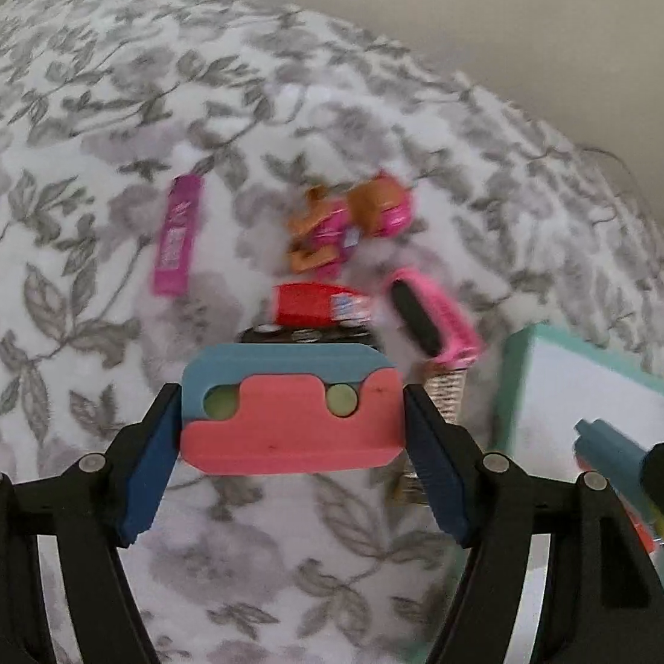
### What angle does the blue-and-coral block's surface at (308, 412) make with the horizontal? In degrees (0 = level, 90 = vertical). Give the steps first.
Normal (right, down, forward): (0.20, -0.28, -0.94)
Up: (0.21, -0.27, -0.94)
Result: 1°

